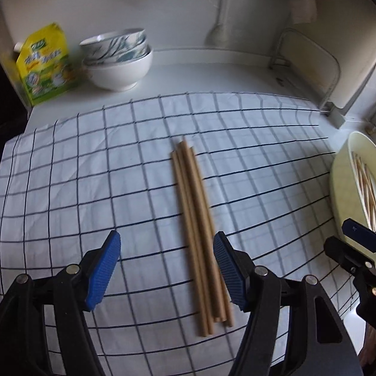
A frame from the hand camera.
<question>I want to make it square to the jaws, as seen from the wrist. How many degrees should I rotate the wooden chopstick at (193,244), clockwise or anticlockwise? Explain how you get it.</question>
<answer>Ends: upper (175,151); lower (208,336)
Axis, lower to upper (right, down, forward): x=-0.19, y=-0.89, z=0.41
Fingers: x=-0.12, y=-0.27, z=0.96
Result: turn it clockwise by 11°</answer>
